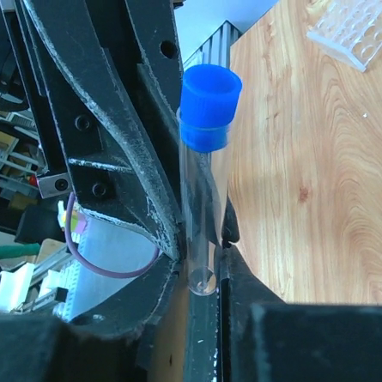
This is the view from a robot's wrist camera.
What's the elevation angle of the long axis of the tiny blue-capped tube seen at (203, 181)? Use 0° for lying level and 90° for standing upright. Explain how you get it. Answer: Ends: upper (207, 64); lower (200, 294)
Axis, lower to upper (right, down, forward): [0.00, -0.70, -0.72]
Up: [-0.79, -0.36, -0.50]
Result: 38°.
